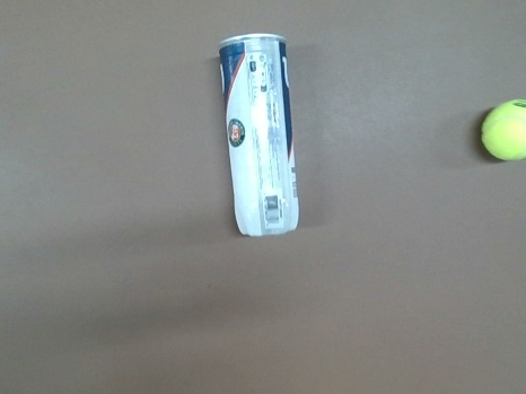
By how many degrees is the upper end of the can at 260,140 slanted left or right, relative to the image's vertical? Left by 4°.
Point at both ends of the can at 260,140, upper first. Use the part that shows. 252,34 and 267,235
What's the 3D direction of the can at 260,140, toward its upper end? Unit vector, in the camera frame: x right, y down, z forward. x=-0.07, y=-0.99, z=-0.11
